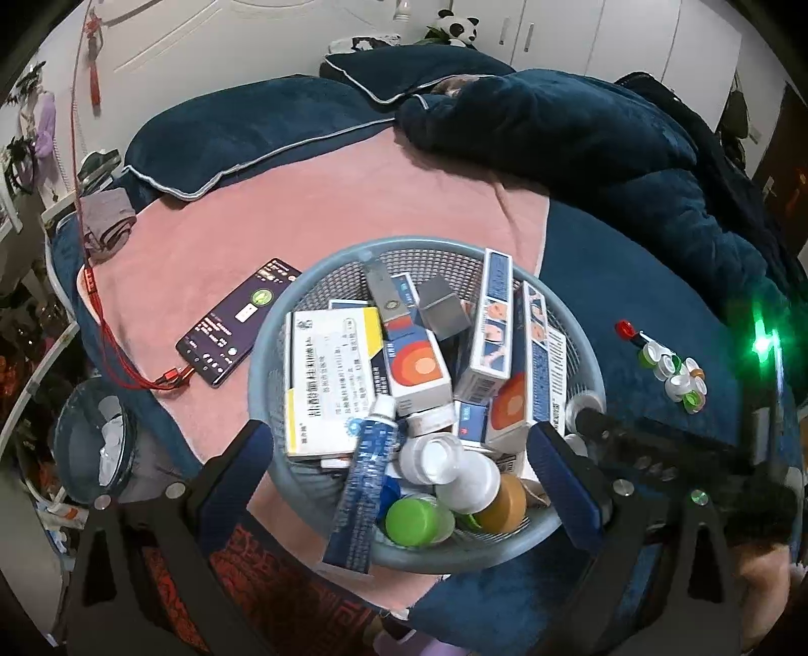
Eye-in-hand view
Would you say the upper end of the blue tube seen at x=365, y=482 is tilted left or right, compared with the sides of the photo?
right
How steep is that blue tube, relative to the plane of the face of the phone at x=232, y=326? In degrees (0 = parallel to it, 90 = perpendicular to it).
3 degrees
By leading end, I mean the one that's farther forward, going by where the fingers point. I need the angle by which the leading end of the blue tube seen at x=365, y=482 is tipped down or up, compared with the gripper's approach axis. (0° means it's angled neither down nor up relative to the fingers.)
up by 42 degrees
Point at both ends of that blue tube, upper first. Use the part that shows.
x=387, y=394 and x=344, y=569
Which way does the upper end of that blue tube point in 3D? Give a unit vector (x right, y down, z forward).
(0.20, -0.81, 0.55)
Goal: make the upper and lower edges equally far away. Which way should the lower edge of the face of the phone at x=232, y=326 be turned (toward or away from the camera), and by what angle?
turn it away from the camera by 35 degrees
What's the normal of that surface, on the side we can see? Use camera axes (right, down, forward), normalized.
(0.20, -0.55, -0.81)
